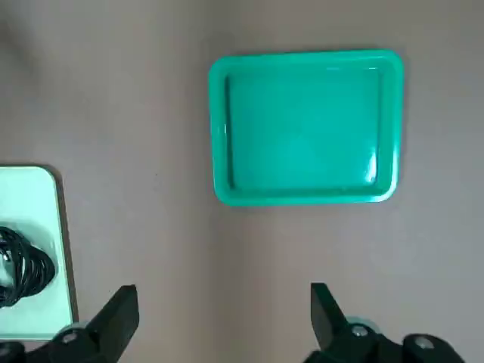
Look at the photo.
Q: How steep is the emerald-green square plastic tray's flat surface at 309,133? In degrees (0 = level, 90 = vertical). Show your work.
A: Normal (right, down, forward): (-0.05, 0.18, -0.98)
Up: (-0.05, 0.17, -0.98)
Result: 0 degrees
